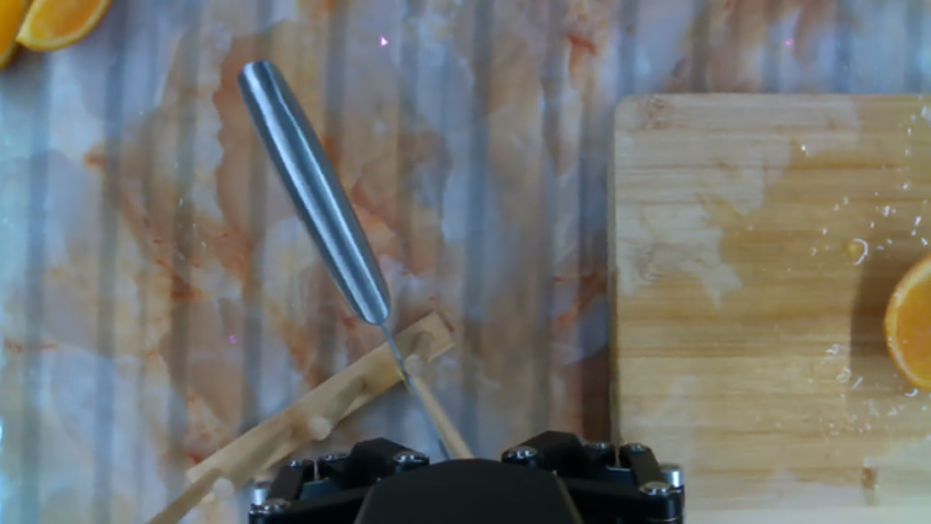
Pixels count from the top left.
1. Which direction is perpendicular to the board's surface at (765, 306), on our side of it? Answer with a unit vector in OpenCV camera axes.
(0.00, -0.01, -1.00)
